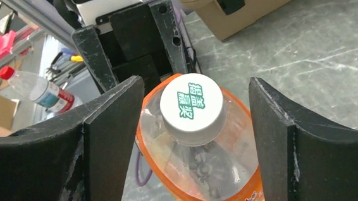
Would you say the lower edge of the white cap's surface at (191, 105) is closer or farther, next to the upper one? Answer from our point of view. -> Closer
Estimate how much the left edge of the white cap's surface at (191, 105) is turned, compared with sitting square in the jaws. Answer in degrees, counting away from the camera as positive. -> 6
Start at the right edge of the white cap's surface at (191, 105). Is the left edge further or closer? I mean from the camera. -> Further
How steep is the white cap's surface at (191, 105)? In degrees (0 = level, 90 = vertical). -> 22°
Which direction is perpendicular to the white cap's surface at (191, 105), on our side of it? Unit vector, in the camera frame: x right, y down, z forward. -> (-0.20, -0.30, -0.93)
